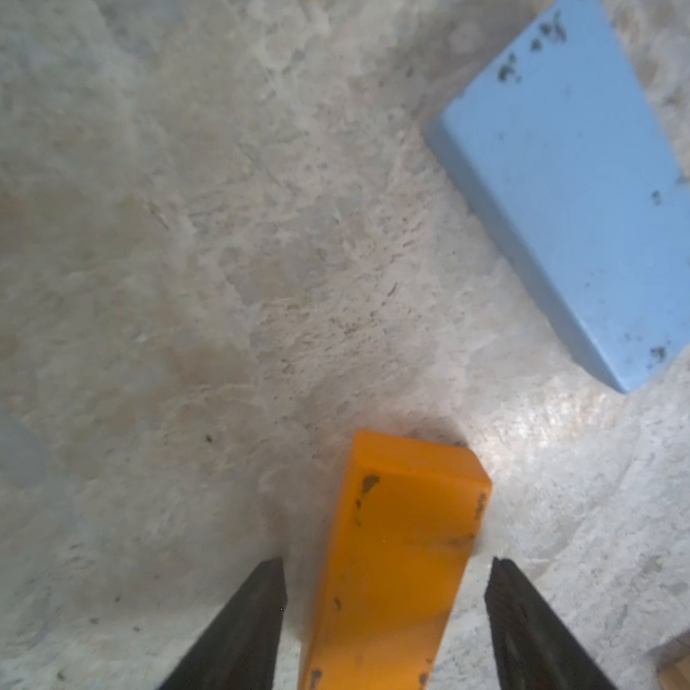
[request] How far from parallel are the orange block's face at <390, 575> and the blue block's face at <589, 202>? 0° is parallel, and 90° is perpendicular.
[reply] 1 deg
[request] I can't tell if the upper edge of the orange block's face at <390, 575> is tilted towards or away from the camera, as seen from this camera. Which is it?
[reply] Towards the camera
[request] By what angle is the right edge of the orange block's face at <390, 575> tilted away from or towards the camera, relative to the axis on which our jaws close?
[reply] Away from the camera by 7 deg
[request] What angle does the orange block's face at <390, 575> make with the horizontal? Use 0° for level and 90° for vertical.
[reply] 1 deg
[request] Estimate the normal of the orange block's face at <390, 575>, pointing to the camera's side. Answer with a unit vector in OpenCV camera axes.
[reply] (0.03, 0.27, -0.96)
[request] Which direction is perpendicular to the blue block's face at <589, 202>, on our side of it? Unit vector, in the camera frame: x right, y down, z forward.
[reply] (0.02, 0.28, -0.96)
